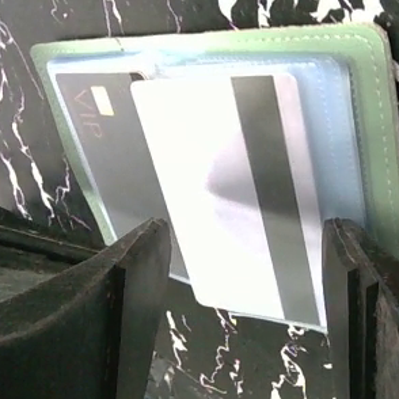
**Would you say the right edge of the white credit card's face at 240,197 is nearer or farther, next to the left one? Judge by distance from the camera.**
nearer

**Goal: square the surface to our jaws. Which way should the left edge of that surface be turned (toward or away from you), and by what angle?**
turn it 33° toward me

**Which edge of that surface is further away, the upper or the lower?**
lower

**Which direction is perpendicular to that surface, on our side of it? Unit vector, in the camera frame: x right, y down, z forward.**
(-0.61, 0.49, -0.62)

